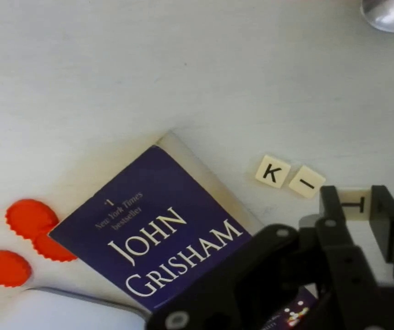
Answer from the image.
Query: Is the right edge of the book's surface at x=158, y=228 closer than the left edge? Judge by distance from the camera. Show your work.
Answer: Normal (right, down, forward): [-0.26, 0.41, -0.87]
Result: Yep
